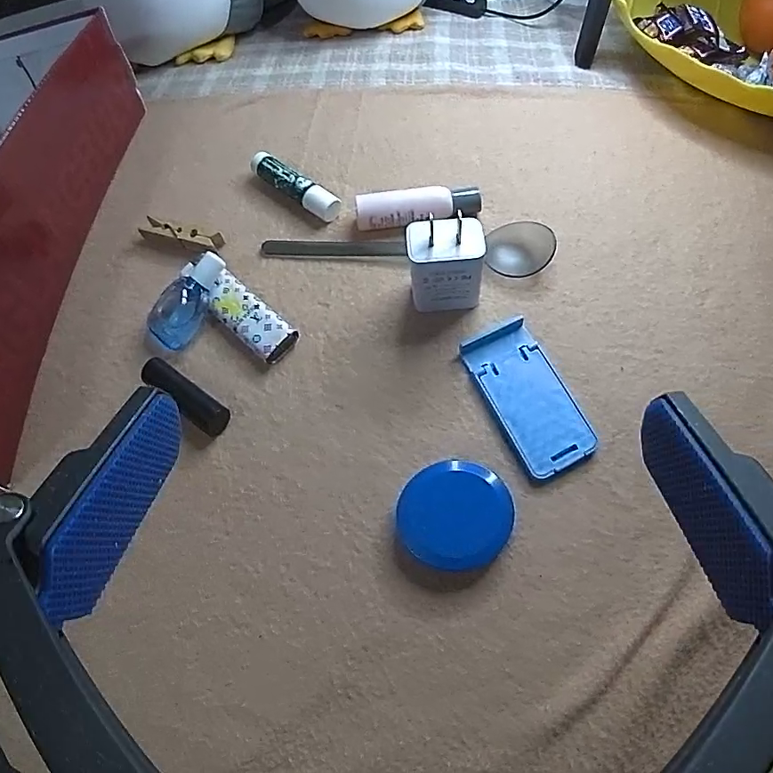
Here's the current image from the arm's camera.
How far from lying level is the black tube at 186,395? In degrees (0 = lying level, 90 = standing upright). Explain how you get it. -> Ends: left 147,360; right 225,428
Axis, right to left (right, down, forward): [-0.83, -0.51, 0.24]
Up: [-0.09, -0.38, -0.92]
Result: 3°
